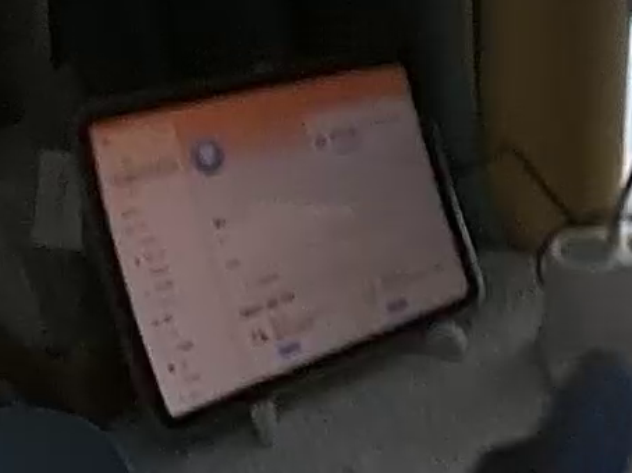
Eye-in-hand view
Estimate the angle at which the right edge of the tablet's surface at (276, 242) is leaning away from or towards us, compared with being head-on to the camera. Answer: 20° away
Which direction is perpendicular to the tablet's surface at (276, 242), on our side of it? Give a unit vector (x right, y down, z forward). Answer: [0.39, -0.13, -0.91]
